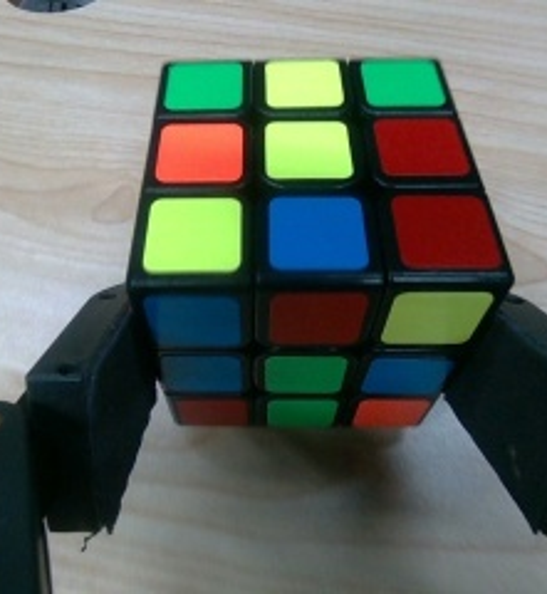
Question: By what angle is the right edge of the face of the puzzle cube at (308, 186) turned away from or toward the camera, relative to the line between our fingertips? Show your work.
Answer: Normal (right, down, forward): [0.01, -0.49, -0.87]
Line between the fingertips: [1.00, 0.01, 0.05]
Result: Toward the camera by 2°.

